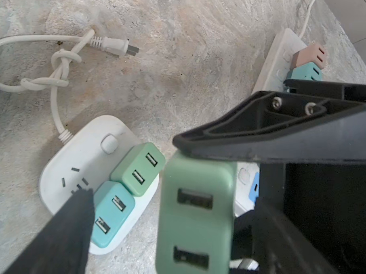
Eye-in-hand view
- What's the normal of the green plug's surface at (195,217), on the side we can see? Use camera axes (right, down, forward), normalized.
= [-0.19, 0.17, -0.97]
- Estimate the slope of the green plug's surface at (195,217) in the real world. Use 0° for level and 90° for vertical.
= 43 degrees.
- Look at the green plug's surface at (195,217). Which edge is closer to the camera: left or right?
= The right edge.
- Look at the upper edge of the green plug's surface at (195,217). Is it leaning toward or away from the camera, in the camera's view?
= Toward the camera.
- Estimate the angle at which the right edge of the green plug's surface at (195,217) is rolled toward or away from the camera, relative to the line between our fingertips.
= Toward the camera by 14 degrees.
